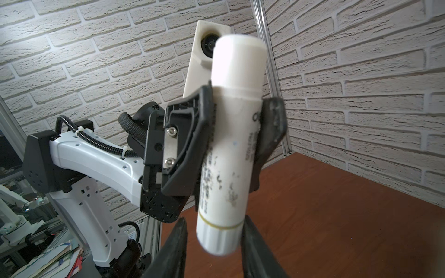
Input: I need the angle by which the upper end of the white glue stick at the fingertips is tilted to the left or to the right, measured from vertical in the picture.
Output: 7° right
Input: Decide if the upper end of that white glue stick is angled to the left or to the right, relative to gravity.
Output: Right
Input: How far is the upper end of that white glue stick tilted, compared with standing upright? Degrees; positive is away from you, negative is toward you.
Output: 3
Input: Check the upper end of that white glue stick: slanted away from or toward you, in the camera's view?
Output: Toward
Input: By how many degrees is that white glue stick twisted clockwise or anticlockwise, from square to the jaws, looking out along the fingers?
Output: 6° clockwise
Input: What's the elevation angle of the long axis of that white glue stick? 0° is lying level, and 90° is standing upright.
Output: 65°
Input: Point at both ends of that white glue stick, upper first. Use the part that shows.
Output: <244, 34> and <216, 255>
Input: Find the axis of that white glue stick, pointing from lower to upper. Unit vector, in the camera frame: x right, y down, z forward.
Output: (0.12, -0.97, -0.23)
